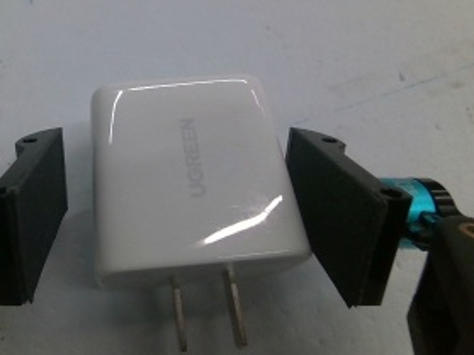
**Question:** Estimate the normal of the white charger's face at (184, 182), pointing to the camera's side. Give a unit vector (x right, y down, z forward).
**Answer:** x=0.26, y=-0.43, z=-0.86

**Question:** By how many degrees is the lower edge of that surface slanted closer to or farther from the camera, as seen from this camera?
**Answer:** Closer to the camera by 25 degrees

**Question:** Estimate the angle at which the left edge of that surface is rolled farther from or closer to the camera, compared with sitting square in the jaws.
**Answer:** Closer to the camera by 3 degrees

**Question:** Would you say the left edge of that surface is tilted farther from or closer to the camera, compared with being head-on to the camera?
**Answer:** Closer to the camera

